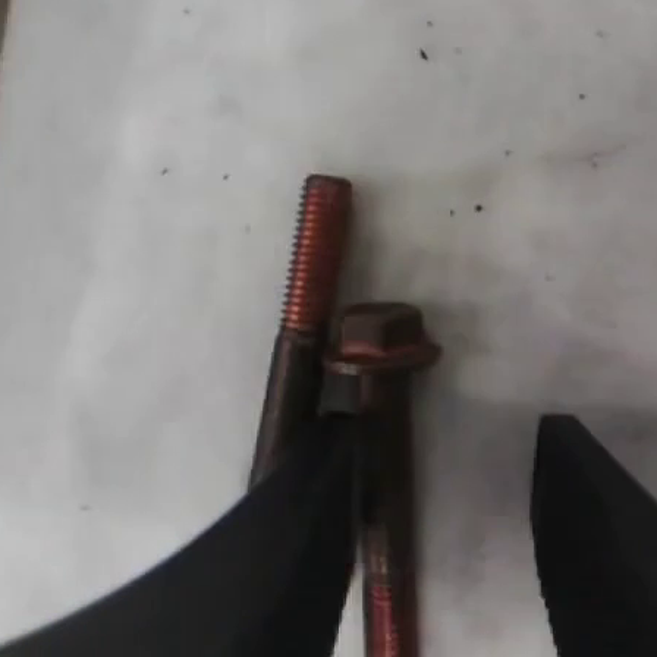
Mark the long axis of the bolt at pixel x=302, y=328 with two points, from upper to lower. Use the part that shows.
x=334, y=177 and x=268, y=489
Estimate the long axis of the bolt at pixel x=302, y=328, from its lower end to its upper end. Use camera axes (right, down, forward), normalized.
x=0.20, y=-0.98, z=-0.09
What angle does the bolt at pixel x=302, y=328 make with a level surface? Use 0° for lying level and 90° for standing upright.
5 degrees
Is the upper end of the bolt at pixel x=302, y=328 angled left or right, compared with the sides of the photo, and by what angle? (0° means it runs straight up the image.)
Right by 12 degrees
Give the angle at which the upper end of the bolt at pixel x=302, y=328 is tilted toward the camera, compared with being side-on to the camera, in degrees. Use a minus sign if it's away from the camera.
6
